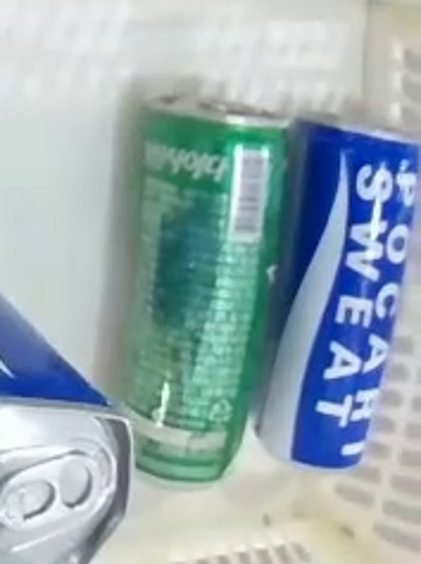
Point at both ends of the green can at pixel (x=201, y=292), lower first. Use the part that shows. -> (x=172, y=481) and (x=213, y=100)
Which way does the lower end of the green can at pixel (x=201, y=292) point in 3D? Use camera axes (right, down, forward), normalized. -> (-0.12, 0.96, 0.26)
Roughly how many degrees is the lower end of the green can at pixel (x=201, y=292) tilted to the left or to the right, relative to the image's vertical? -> to the left by 6 deg
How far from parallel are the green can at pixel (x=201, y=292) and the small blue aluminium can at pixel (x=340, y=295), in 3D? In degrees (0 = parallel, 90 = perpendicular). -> 3 deg
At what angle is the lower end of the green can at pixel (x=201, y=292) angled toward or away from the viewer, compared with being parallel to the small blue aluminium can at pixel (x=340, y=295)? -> away from the viewer by 2 deg
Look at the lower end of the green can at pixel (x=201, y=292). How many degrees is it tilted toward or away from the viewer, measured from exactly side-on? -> away from the viewer by 17 deg
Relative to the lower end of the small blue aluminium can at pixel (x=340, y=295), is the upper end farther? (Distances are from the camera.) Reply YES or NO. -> NO
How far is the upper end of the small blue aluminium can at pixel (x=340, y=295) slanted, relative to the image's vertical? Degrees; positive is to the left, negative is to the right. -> -10
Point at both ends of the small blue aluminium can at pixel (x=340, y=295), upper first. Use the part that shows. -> (x=361, y=122) and (x=302, y=465)
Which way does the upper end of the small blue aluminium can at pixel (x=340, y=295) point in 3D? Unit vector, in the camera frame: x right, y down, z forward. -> (0.16, -0.96, -0.23)
